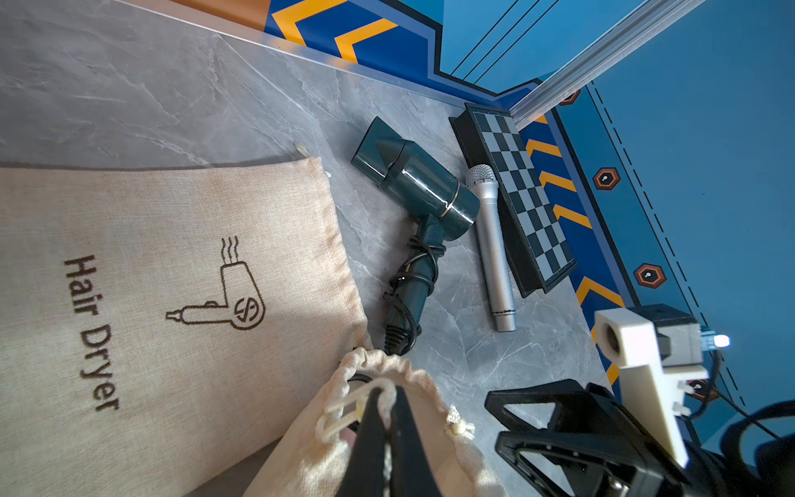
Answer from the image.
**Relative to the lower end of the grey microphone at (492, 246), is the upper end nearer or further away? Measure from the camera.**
further away

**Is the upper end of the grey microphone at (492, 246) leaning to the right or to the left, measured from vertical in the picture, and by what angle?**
9 deg to the left

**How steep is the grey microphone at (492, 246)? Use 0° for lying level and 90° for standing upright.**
5 deg

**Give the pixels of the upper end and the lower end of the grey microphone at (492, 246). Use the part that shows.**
(480, 164) and (505, 331)

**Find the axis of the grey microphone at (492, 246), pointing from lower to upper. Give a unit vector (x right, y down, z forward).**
(-0.07, -0.97, 0.23)

